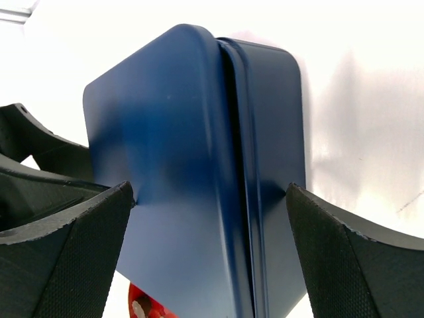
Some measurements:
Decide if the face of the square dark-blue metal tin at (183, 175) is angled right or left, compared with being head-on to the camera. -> left
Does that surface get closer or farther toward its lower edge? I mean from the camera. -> farther
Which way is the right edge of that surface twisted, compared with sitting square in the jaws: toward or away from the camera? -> toward the camera
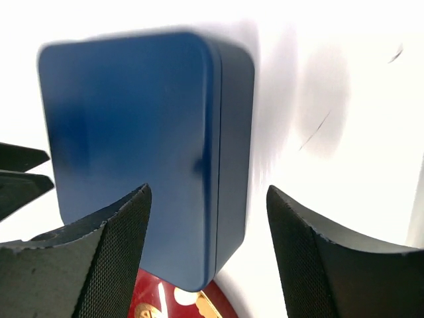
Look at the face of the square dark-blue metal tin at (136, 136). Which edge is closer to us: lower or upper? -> the upper edge
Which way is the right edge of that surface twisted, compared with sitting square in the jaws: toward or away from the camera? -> toward the camera
